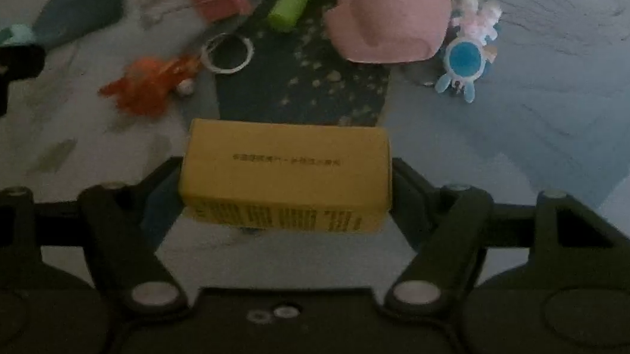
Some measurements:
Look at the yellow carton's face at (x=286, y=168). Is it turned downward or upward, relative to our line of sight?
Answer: Up.
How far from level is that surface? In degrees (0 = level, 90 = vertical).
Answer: 6 degrees.
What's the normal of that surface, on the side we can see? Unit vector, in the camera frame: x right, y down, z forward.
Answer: (0.02, -0.43, -0.90)
